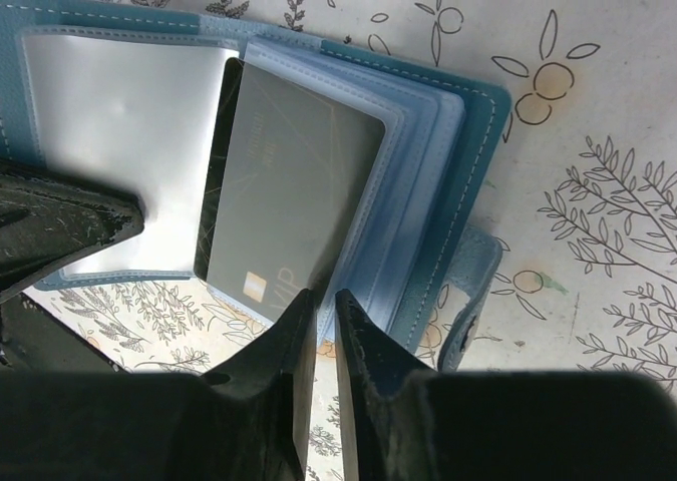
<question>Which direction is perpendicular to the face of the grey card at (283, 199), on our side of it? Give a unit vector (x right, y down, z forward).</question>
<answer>x=-0.37, y=0.38, z=-0.85</answer>
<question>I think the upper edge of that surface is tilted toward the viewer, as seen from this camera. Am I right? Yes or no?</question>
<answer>Yes.</answer>
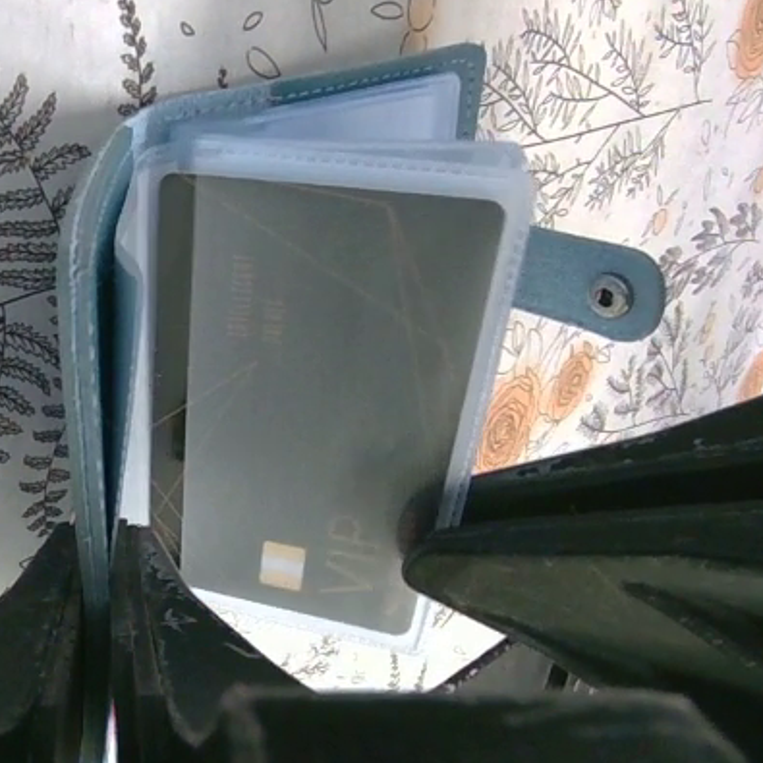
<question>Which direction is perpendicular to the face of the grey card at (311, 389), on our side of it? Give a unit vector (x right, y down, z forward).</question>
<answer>x=0.00, y=0.44, z=-0.90</answer>
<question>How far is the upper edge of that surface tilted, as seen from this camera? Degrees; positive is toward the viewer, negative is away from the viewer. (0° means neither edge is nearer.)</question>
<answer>27</answer>
